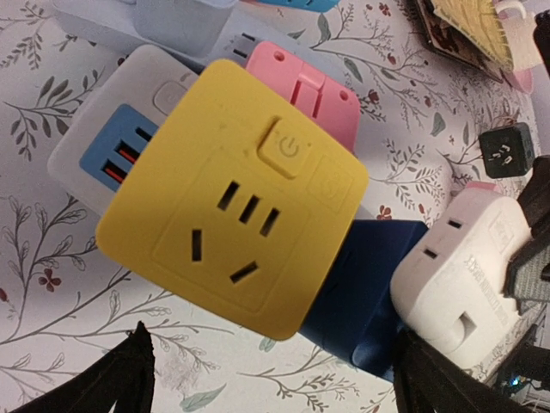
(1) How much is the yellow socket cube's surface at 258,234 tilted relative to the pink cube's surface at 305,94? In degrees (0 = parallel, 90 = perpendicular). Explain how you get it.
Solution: Normal (right, down, forward): (0.38, 0.06, -0.92)
Other normal: (0.45, -0.07, -0.89)
Result: 8°
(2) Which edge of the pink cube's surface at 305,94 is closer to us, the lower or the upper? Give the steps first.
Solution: Normal (right, down, forward): (0.45, -0.07, -0.89)
Result: lower
